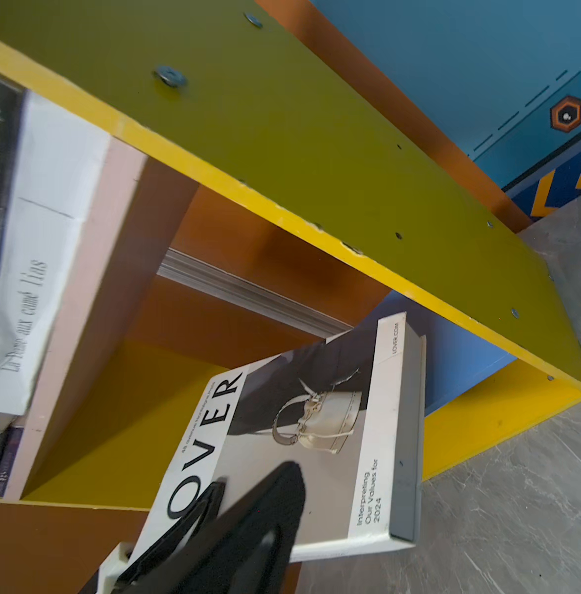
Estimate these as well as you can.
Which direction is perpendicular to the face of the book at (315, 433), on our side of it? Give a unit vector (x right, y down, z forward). x=-0.70, y=-0.57, z=-0.44
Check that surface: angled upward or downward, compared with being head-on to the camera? upward
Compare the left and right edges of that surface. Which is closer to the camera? the right edge
